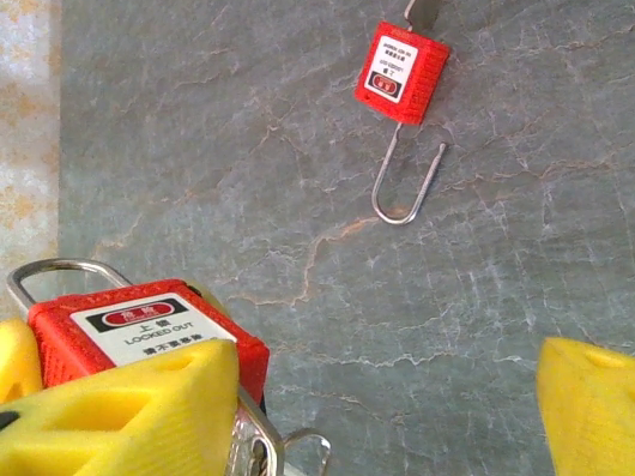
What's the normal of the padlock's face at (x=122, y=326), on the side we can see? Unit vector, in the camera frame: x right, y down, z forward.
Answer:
(0.22, -0.91, -0.35)
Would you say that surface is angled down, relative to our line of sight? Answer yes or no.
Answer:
no
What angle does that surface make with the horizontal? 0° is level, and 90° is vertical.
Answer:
90°
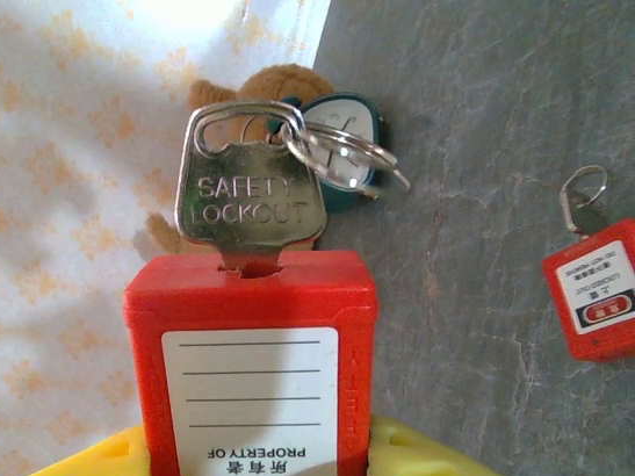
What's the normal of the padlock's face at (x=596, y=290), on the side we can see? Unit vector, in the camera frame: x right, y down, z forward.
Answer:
(-0.88, -0.16, -0.44)
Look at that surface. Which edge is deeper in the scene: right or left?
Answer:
left
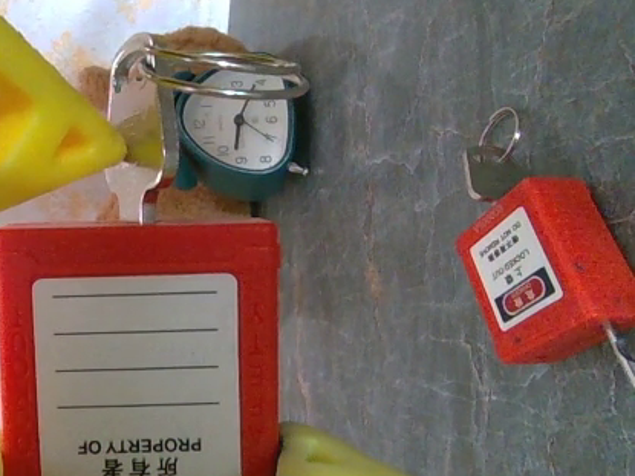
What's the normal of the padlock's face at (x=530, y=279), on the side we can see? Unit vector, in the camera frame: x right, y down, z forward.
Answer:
(-0.91, 0.00, -0.42)
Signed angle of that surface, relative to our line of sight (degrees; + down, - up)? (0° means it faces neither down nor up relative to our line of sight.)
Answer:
2
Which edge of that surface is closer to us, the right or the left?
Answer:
right
